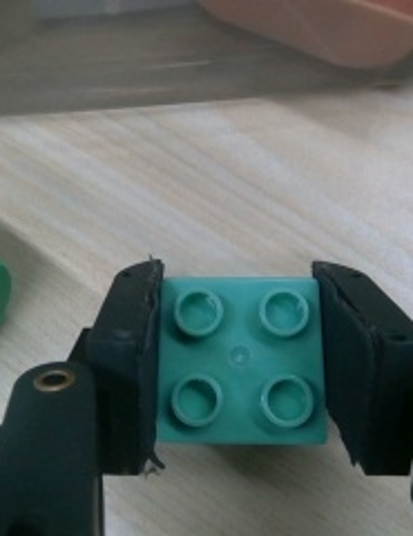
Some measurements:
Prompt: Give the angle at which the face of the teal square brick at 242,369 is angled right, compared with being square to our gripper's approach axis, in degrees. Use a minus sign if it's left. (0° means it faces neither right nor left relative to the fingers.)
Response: -2

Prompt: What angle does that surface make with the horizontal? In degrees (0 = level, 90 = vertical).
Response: 2 deg

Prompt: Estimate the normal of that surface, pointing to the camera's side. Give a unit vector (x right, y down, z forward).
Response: [0.01, -0.27, -0.96]

